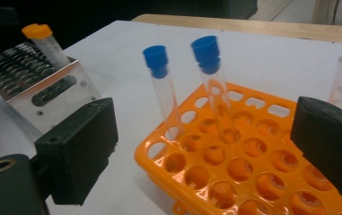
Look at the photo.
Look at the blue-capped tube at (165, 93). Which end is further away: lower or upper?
the lower end
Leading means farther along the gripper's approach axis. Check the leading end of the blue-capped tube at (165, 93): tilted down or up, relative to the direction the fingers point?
down
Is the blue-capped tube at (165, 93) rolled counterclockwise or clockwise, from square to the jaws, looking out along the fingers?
counterclockwise
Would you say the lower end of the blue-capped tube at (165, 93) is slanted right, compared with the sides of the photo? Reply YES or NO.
YES
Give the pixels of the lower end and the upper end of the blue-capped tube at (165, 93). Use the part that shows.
(177, 139) and (152, 46)
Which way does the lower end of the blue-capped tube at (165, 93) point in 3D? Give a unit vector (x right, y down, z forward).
(0.20, 0.76, 0.61)
